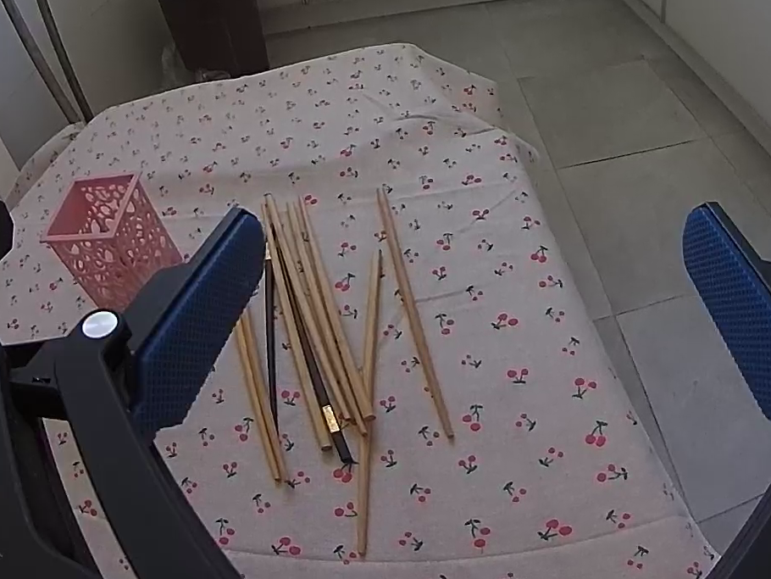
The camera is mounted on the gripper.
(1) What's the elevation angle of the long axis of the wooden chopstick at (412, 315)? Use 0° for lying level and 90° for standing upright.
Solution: 0 degrees
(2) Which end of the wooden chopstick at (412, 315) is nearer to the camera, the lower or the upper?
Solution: Lower
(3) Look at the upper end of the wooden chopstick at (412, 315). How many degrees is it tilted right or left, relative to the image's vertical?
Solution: 16 degrees left
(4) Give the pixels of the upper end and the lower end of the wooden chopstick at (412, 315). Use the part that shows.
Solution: (380, 187) and (450, 440)
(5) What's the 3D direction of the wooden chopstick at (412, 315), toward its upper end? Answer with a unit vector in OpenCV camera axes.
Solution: x=-0.17, y=-0.78, z=0.60
